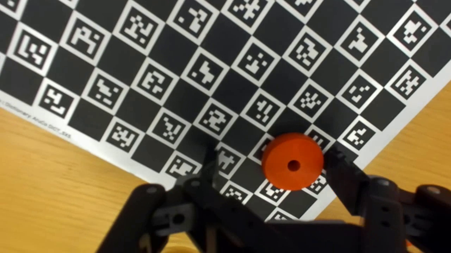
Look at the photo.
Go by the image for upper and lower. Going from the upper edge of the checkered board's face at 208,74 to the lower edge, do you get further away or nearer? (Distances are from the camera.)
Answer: further away
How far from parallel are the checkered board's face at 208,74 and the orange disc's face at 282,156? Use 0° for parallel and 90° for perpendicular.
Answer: 1°
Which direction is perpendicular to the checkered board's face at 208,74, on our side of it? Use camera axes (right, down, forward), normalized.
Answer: [0.03, 0.36, -0.93]
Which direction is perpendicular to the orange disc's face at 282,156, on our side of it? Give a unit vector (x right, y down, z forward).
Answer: [0.03, 0.35, -0.93]
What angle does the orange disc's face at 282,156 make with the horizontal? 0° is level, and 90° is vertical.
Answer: 1°
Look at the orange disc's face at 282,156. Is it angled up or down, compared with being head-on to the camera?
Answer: down
